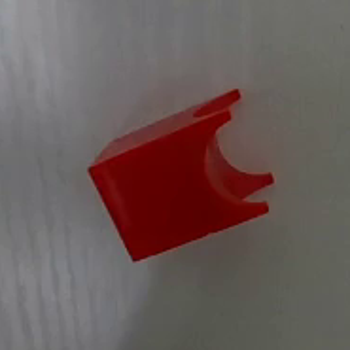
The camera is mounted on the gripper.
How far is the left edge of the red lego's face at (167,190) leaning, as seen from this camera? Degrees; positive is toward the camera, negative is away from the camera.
-7

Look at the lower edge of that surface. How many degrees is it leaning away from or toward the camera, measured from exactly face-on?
away by 17°

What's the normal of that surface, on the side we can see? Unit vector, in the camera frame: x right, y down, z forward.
[-0.12, 0.27, -0.96]

